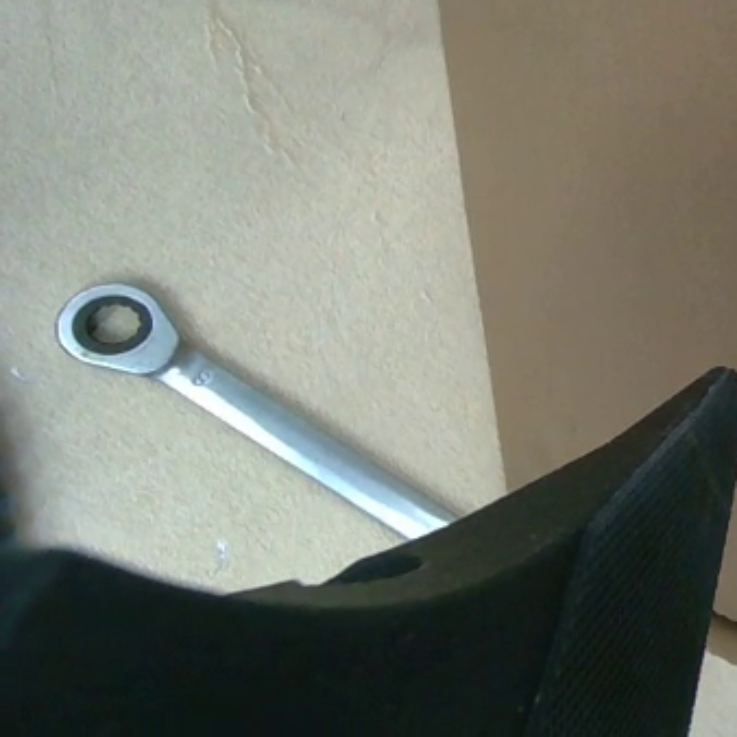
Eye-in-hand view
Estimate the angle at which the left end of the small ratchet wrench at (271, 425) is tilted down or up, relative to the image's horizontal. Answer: Up by 33°.
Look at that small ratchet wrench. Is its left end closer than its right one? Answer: Yep.
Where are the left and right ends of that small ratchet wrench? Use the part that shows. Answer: (73, 298) and (441, 535)
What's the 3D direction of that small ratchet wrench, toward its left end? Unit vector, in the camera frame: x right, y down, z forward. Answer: [-0.75, -0.63, -0.18]
